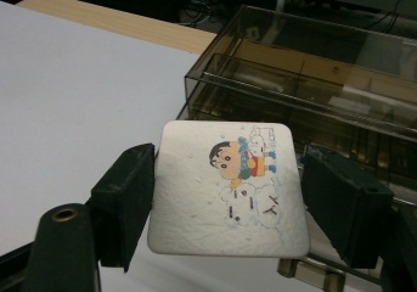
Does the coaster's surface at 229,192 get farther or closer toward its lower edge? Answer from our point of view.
Closer.
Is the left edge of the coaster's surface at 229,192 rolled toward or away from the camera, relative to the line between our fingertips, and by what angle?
0 deg.
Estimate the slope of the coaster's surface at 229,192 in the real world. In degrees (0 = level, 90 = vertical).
12 deg.
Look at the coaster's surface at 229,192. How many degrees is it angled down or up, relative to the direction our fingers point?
43 deg up.
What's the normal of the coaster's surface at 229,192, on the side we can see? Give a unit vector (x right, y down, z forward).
(0.01, -0.43, -0.90)
